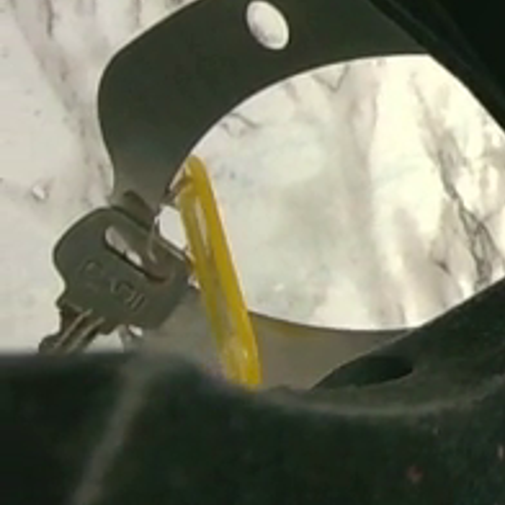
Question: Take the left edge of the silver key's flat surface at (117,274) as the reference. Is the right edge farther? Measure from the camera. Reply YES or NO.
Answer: NO

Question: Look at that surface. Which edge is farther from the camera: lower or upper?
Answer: Lower

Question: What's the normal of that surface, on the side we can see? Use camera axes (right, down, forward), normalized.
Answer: [-0.42, 0.35, -0.84]

